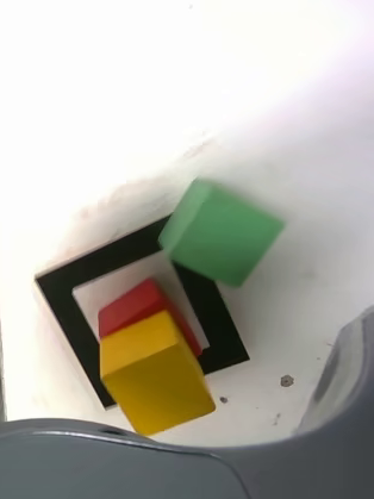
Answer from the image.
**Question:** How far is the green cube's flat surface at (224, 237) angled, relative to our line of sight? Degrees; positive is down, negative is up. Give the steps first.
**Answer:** Normal (right, down, forward): (0.17, 0.26, -0.95)
Result: 14

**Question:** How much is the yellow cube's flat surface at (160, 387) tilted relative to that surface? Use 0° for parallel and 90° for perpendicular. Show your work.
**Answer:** Normal (right, down, forward): (0.23, 0.31, -0.92)
Other normal: (0.17, 0.26, -0.95)
Result: 4°.

